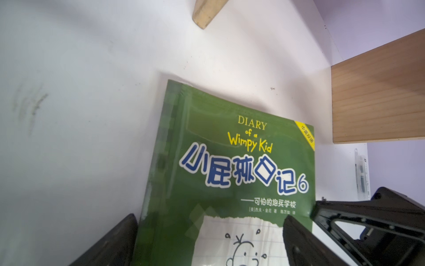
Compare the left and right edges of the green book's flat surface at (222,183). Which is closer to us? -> The left edge.
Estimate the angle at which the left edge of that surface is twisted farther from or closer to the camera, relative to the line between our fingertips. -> 23 degrees closer to the camera.
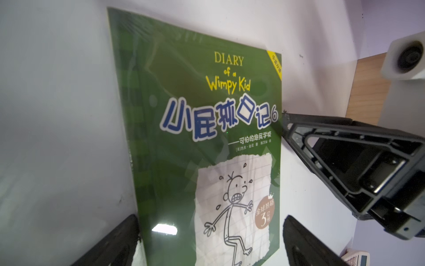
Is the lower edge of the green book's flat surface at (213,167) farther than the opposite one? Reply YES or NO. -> YES
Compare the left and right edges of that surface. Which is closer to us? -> The left edge.
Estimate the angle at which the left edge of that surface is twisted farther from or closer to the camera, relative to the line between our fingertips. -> 36 degrees closer to the camera.
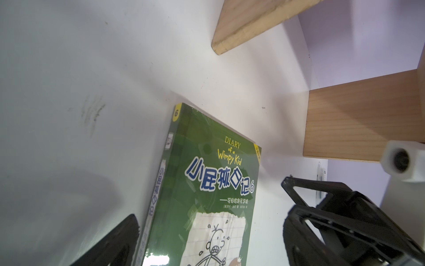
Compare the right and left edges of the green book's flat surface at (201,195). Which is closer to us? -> The left edge.
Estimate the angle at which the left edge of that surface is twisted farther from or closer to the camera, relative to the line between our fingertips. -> 44 degrees closer to the camera.
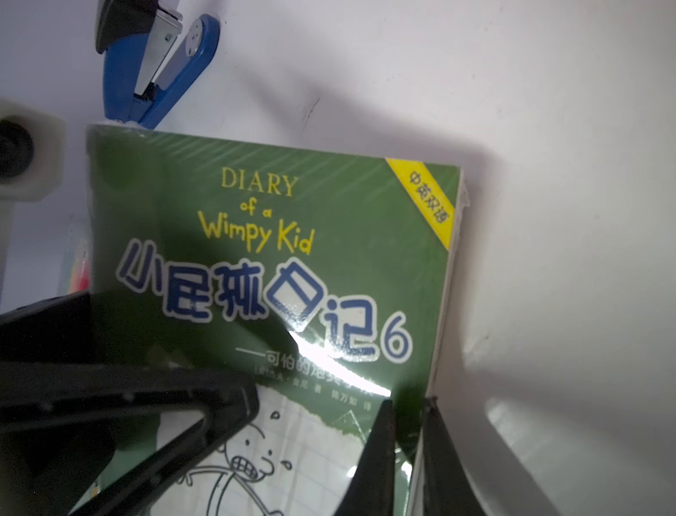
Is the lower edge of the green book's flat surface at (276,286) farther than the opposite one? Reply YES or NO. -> YES
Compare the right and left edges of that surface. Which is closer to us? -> The right edge.
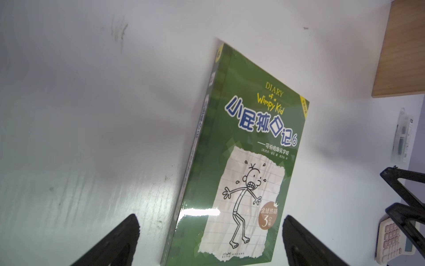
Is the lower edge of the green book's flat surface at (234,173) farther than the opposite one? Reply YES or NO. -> YES
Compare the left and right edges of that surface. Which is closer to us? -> The left edge.
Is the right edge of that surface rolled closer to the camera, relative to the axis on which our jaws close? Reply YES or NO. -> NO
